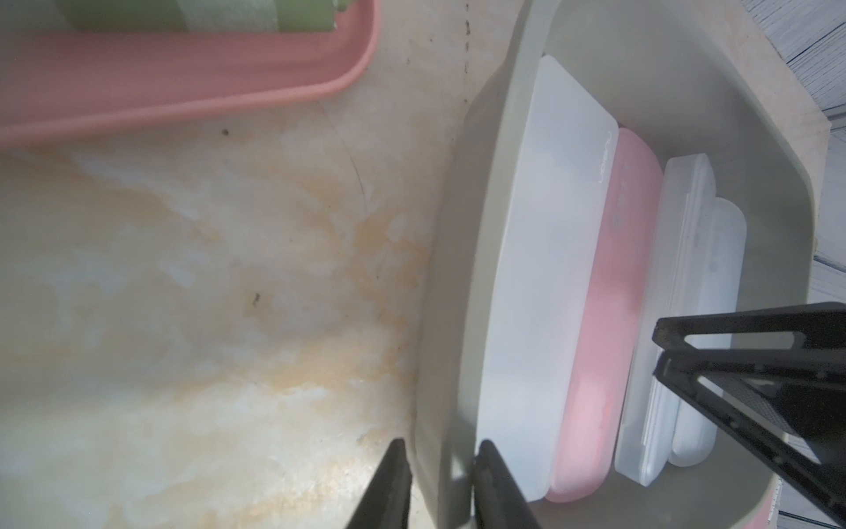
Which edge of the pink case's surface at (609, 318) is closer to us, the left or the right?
left
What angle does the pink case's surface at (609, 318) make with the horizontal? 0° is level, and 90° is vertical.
3°
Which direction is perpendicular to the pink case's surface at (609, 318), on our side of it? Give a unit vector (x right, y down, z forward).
[0.50, 0.07, -0.86]
